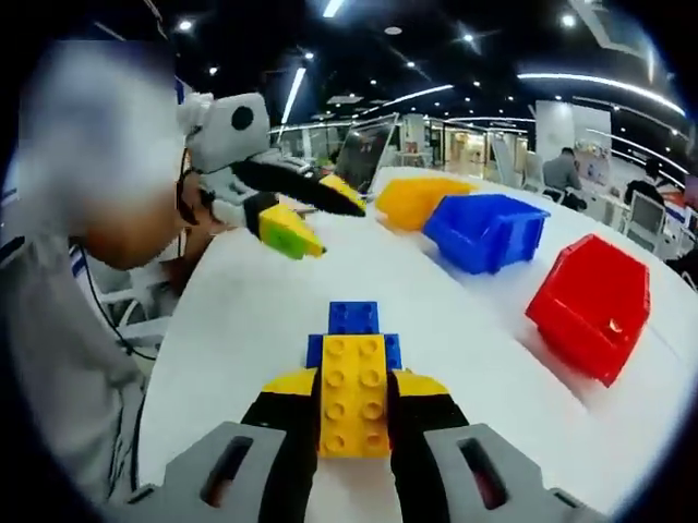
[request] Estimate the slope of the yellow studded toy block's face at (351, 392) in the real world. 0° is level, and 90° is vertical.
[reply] 27°
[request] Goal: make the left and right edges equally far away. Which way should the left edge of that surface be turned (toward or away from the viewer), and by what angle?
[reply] 0°
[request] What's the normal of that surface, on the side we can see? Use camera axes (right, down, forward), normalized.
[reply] x=-0.01, y=-0.56, z=-0.83
